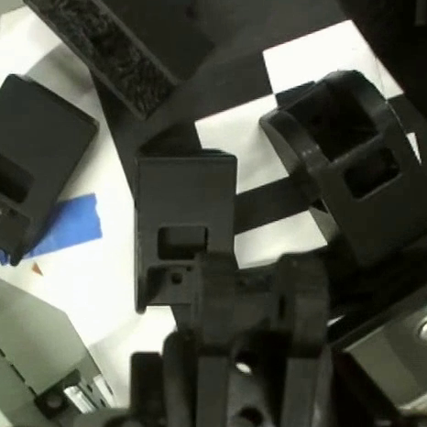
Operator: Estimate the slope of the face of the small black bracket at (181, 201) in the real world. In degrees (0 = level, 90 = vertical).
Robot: 0°.
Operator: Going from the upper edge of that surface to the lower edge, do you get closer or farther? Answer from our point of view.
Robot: Farther.
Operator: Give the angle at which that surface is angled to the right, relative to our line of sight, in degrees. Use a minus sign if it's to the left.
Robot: 6
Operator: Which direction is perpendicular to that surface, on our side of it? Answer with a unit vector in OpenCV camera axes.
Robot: [0.14, 0.17, -0.98]
